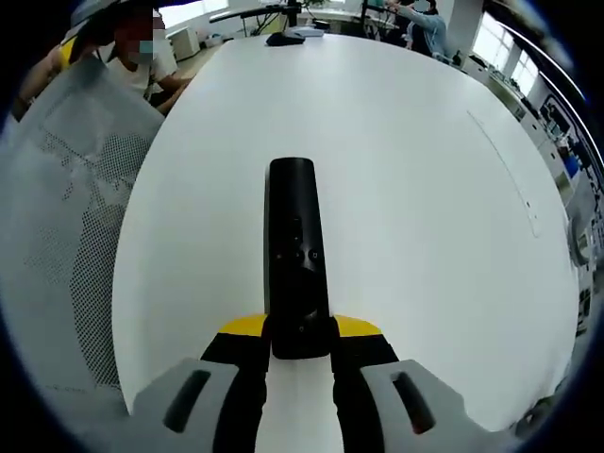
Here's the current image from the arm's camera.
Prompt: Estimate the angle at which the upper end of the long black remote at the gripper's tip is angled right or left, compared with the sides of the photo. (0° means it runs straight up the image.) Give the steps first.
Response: Ends: upper 291,158; lower 303,358
Result: 3° left

